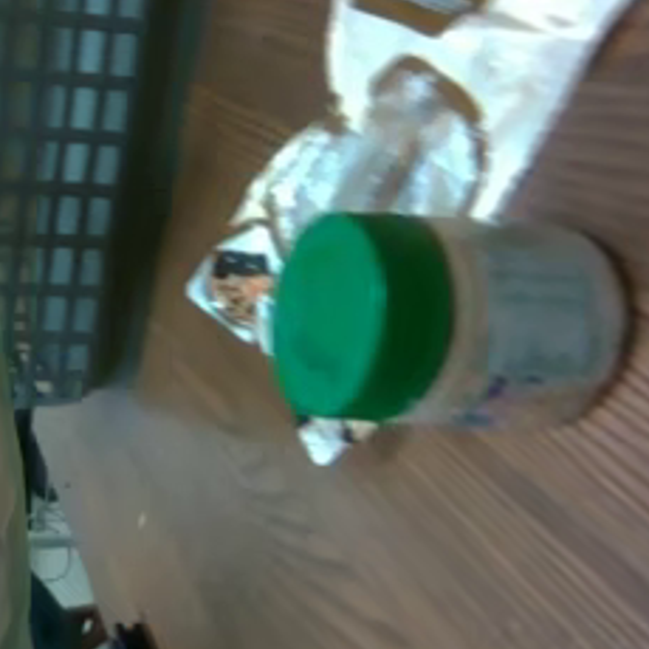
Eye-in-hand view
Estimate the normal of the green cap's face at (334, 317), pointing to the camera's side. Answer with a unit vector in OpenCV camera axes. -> [-0.83, -0.05, -0.55]
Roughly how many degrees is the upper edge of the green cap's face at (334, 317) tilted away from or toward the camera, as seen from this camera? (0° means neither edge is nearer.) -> 6° away
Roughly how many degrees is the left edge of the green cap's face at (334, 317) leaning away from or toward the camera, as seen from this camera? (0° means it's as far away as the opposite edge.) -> 56° away
